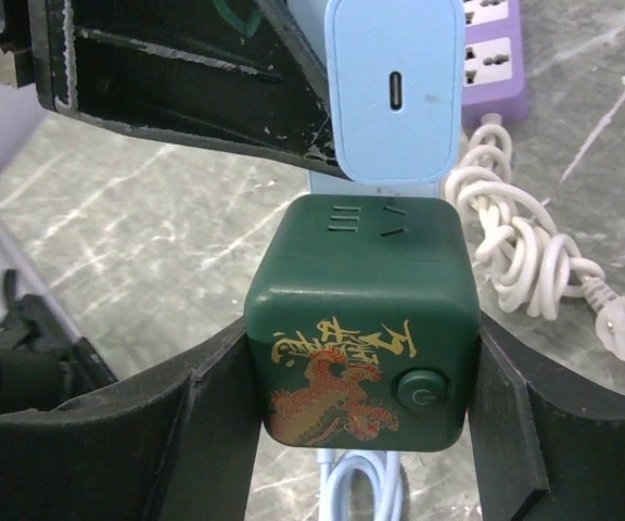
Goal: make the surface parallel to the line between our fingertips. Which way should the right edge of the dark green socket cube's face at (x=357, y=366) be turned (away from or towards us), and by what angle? Turn it 2° away from us.
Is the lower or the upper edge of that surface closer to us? Upper.
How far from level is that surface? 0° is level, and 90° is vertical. 43°.
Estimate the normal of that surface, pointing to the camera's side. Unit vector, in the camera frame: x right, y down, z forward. (-0.18, 0.43, -0.88)
